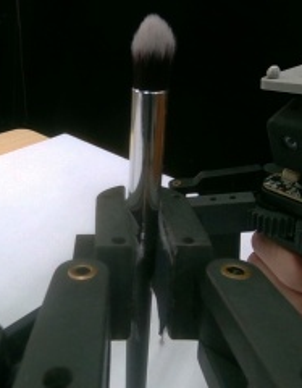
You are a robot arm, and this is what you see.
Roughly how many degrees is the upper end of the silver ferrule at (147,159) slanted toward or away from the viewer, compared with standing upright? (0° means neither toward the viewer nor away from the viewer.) 7° away.
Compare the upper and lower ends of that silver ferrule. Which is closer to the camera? Upper.
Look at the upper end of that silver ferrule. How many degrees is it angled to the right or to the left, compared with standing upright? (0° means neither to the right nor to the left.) 10° left.
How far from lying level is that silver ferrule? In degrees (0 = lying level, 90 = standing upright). 78°.
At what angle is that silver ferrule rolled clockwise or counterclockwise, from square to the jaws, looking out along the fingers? 0°.
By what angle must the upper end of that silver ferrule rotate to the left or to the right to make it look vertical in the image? Turn it 3° left.
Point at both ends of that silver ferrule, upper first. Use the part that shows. (151,90) and (144,227)
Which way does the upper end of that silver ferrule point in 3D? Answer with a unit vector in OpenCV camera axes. (0.05, -0.93, -0.35)
